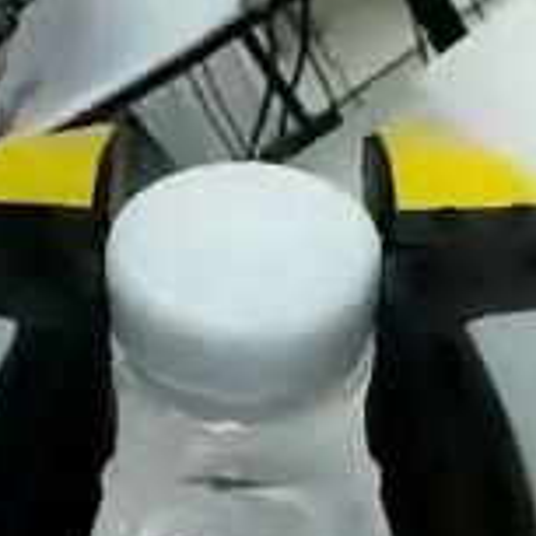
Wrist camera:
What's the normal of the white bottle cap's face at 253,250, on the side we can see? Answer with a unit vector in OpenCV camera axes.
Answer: x=0.04, y=-0.53, z=-0.85
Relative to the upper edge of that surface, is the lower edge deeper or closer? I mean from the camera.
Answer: closer
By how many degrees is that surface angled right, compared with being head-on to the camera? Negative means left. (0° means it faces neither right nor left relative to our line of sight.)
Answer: 2
